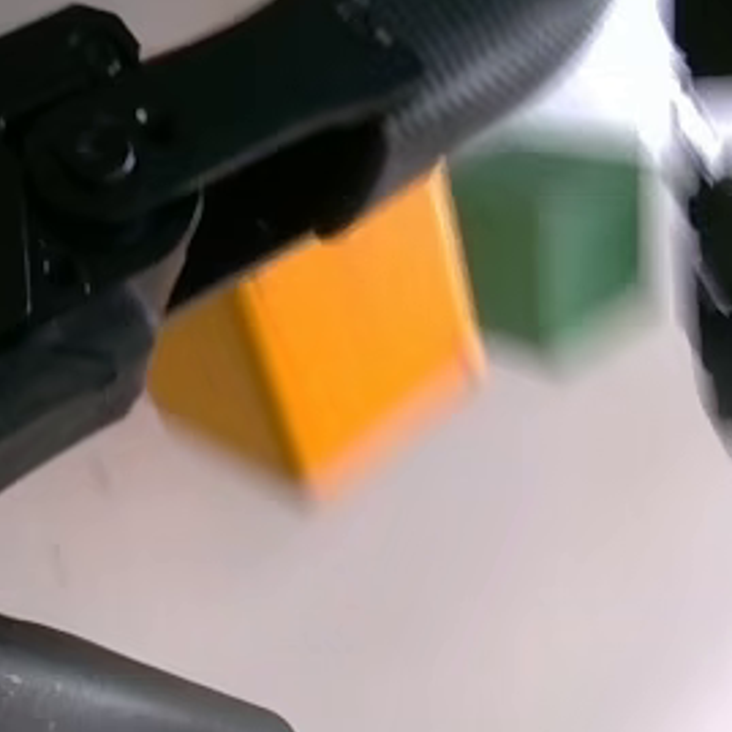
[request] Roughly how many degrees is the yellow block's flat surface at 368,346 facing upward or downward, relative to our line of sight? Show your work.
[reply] Normal (right, down, forward): (0.67, 0.19, -0.72)
Result: Downward by 14°.
